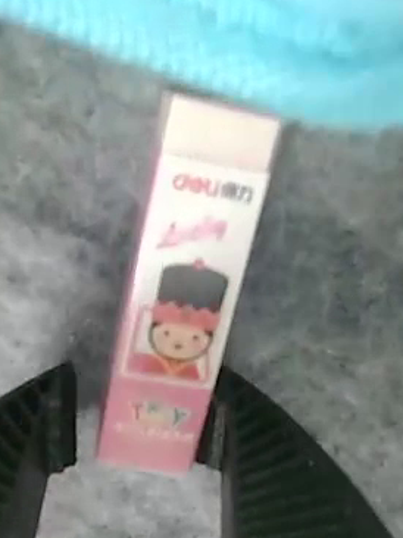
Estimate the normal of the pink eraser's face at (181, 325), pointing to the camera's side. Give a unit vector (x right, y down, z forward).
(0.13, 0.35, -0.93)
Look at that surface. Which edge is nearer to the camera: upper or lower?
The upper edge
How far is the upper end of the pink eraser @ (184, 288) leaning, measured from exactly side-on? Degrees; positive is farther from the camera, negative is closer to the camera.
-21
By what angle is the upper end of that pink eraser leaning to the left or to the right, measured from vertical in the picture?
To the right by 14°
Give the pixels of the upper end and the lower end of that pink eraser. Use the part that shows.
(230, 104) and (139, 472)
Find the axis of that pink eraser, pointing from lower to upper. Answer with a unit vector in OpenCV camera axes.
(0.23, -0.92, -0.30)
